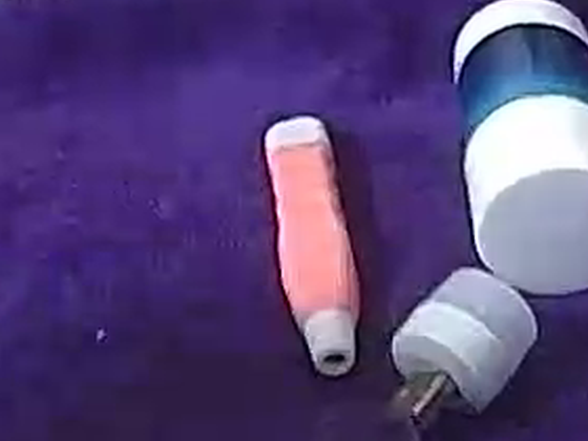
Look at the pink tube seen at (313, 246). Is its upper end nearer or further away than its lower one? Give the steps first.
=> Ends: upper (292, 118); lower (334, 375)
Axis, lower to upper (right, down, forward): [-0.09, -0.63, 0.77]
Result: Further away
